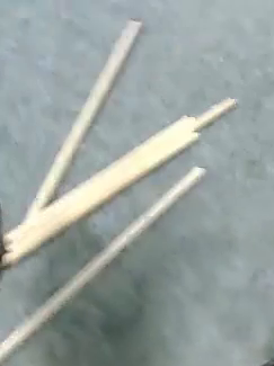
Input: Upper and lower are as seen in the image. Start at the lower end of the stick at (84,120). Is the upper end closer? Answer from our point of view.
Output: No
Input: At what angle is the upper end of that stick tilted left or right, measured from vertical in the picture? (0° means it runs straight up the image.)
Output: 28° right
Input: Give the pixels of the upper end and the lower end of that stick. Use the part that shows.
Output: (137,21) and (30,220)
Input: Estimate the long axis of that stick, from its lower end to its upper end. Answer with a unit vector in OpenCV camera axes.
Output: x=0.38, y=-0.84, z=0.38
